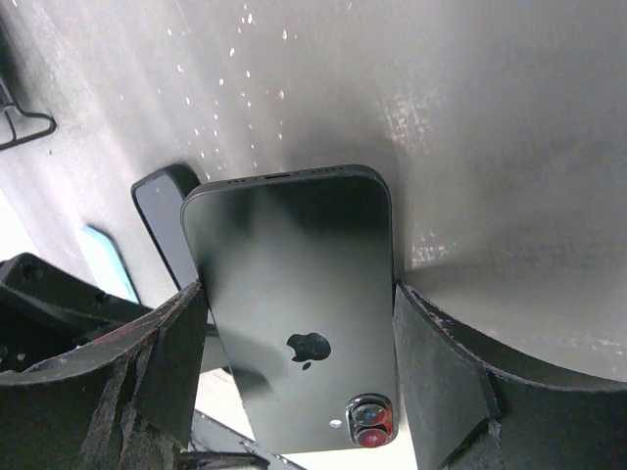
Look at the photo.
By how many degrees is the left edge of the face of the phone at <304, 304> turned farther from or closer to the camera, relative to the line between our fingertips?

1° farther from the camera

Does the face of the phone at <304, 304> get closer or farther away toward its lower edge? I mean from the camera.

farther away

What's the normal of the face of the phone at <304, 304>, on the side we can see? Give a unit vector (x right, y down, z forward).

(-0.01, 0.48, -0.88)

